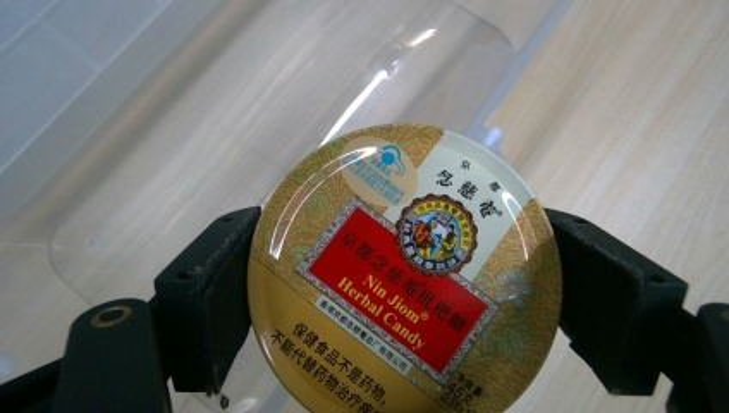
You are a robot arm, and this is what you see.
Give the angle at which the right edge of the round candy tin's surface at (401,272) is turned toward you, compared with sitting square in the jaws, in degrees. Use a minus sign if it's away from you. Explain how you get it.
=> Normal (right, down, forward): x=-0.01, y=-0.08, z=-1.00
Line between the fingertips: x=1.00, y=0.00, z=0.00
Result: 1
